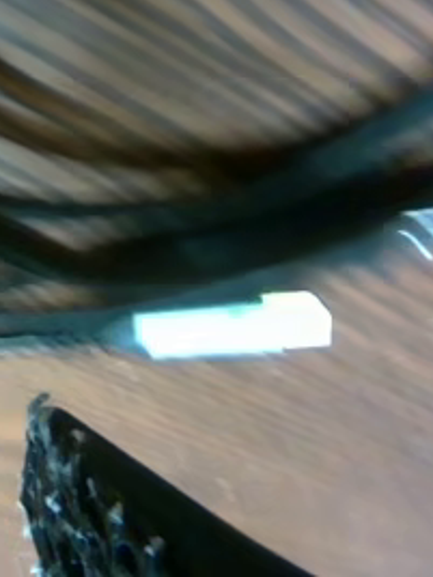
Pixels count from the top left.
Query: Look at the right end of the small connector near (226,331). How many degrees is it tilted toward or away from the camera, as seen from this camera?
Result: 5 degrees away
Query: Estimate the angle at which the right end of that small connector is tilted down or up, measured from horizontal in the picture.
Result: 7 degrees up
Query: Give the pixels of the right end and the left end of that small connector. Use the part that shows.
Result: (331,319) and (132,343)
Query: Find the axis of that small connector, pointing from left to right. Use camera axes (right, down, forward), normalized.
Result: (0.98, -0.19, 0.10)
